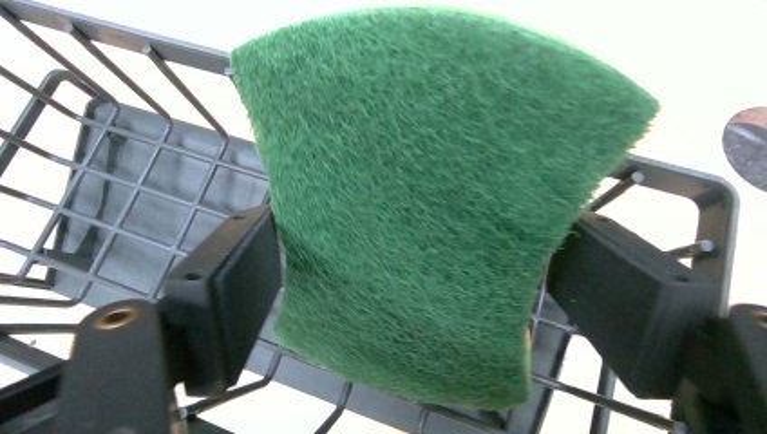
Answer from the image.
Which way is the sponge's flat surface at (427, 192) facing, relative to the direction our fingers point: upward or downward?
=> Down.
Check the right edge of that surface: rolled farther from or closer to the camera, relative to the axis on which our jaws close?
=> Closer.
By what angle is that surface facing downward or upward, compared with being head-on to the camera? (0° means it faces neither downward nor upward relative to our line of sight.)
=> 24° down.
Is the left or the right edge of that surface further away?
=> Left.
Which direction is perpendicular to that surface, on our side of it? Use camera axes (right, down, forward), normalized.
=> x=-0.24, y=0.46, z=-0.85
